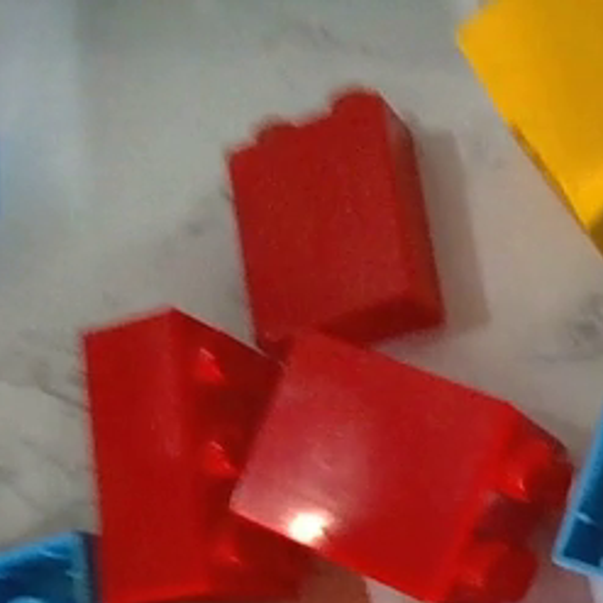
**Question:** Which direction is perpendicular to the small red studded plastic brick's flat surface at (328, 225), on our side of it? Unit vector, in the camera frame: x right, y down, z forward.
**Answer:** (-0.49, -0.31, -0.82)

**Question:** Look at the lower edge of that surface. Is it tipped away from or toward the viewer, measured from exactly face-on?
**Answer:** toward

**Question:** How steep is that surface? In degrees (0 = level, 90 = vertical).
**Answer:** 0°

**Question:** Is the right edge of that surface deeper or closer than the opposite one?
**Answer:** closer

